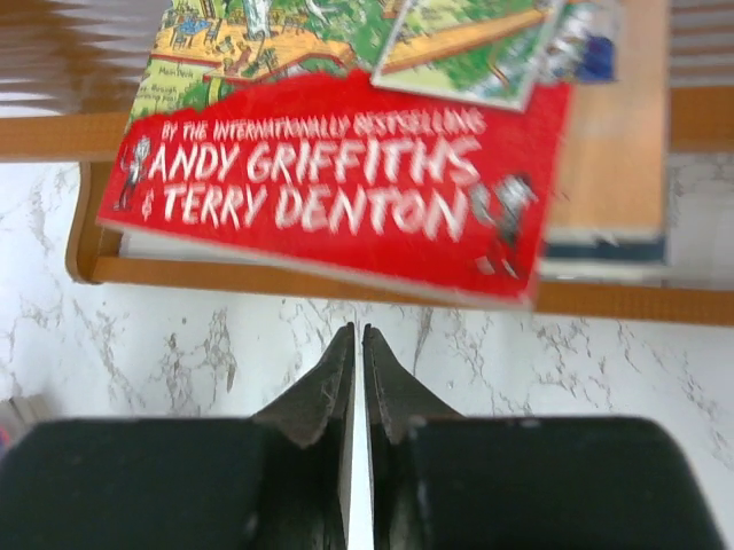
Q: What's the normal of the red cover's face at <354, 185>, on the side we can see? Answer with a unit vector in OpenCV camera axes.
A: (-0.34, -0.19, -0.92)
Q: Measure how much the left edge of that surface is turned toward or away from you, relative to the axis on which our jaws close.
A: 21 degrees away from me
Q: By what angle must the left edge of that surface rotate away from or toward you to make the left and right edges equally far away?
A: turn it 23 degrees toward me
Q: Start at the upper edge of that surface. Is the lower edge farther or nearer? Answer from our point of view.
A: nearer
